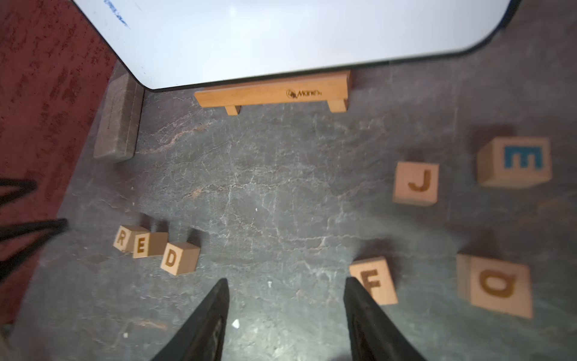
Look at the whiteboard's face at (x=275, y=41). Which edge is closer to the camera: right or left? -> right
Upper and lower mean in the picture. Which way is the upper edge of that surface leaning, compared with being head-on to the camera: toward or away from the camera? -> toward
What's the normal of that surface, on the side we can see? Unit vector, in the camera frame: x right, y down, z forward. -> (-0.32, 0.79, -0.52)
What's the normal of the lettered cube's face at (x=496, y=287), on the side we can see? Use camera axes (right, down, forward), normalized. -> (-0.39, -0.24, -0.89)
